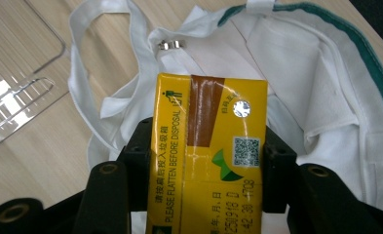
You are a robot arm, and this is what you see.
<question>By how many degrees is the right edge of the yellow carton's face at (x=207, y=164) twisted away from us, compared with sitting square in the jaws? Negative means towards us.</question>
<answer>-1</answer>
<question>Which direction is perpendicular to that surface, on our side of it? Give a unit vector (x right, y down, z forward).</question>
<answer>[0.05, -0.07, -1.00]</answer>
